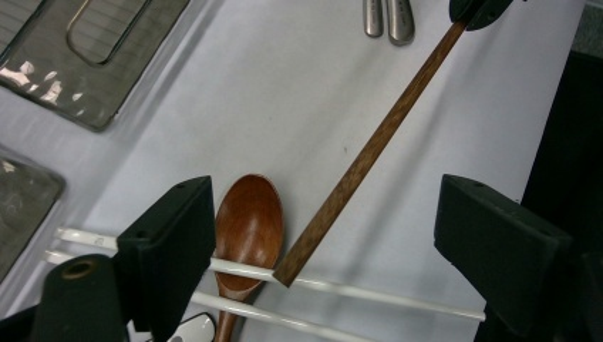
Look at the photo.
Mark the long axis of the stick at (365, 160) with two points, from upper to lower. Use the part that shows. (462, 21) and (279, 281)
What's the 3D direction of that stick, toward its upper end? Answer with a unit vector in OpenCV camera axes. (0.59, -0.75, 0.30)
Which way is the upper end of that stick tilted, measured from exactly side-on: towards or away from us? Away.
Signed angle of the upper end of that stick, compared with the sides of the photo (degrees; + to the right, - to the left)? 35
